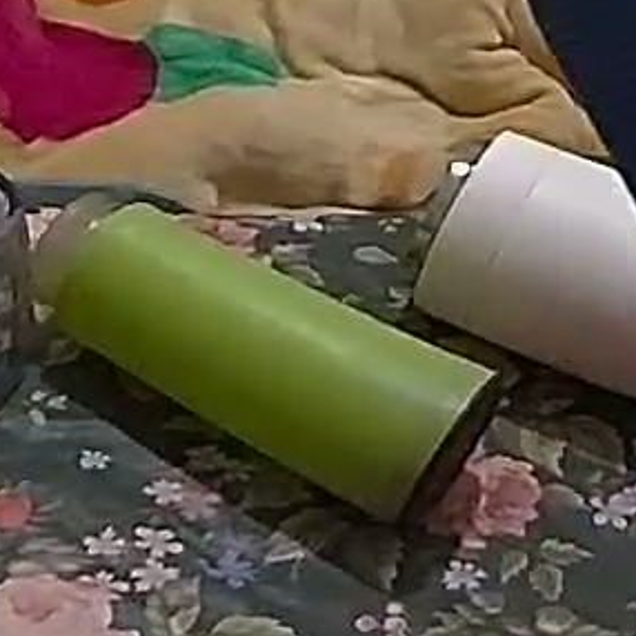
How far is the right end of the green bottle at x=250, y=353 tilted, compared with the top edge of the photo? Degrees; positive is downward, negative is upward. 29
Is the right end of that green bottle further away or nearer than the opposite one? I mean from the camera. Nearer.
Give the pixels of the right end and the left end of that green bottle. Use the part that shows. x=462, y=465 and x=43, y=229
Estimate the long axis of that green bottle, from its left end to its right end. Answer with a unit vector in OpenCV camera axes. x=0.83, y=0.49, z=-0.29
